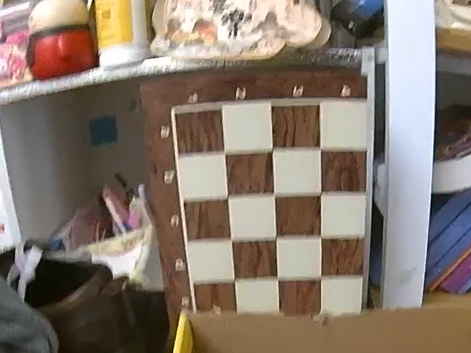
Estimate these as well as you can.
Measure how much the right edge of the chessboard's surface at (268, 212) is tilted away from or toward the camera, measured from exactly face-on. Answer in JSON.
{"direction": "toward", "degrees": 2}
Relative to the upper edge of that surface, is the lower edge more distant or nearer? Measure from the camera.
more distant
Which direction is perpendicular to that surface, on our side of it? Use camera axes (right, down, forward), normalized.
x=-0.09, y=0.21, z=-0.97
